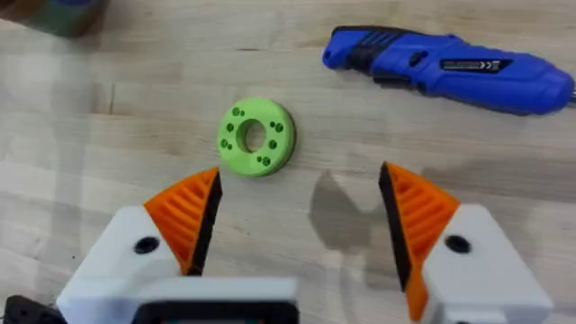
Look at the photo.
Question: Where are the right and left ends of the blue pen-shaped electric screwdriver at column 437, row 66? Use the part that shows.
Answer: column 575, row 99 and column 326, row 39

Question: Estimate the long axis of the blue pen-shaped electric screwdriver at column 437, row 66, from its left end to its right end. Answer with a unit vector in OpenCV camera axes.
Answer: x=0.85, y=0.36, z=-0.39

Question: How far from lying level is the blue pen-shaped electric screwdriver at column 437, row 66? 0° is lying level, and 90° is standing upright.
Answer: 1 degree

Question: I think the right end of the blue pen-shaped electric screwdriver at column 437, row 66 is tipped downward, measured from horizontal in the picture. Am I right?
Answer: yep

